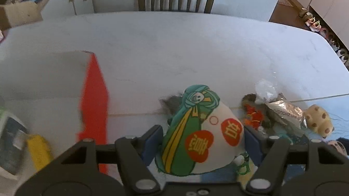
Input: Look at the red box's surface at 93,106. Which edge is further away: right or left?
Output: right
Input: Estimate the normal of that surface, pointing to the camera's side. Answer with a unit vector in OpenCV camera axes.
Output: (0.99, -0.06, 0.09)
